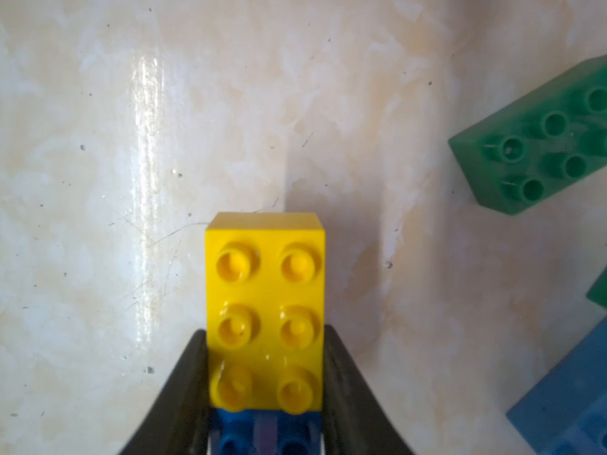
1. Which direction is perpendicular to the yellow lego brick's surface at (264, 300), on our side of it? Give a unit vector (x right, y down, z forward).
[0.09, 0.17, -0.98]
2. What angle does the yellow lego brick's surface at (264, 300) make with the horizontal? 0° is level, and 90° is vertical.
4 degrees.
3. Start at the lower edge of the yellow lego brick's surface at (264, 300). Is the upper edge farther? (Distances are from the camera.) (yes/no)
No.
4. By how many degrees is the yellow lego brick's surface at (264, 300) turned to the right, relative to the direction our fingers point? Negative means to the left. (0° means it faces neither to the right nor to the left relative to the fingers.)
-2
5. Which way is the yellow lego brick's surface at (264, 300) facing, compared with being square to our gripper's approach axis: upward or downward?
Up.
